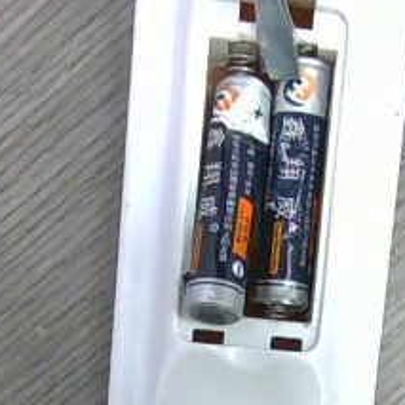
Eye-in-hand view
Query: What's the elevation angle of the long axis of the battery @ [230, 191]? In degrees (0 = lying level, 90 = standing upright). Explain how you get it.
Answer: Ends: upper [251, 43]; lower [210, 324]
Axis, lower to upper (right, down, forward): x=0.15, y=-0.94, z=0.32
Up: x=-0.01, y=-0.20, z=-0.98
Result: 7°
